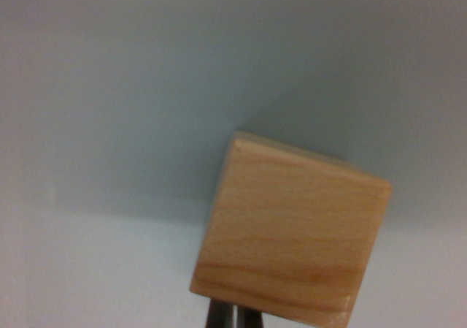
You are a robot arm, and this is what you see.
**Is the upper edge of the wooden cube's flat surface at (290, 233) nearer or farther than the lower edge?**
Nearer

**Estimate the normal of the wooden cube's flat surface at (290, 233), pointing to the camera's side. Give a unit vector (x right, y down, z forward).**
[0.01, 0.12, -0.99]

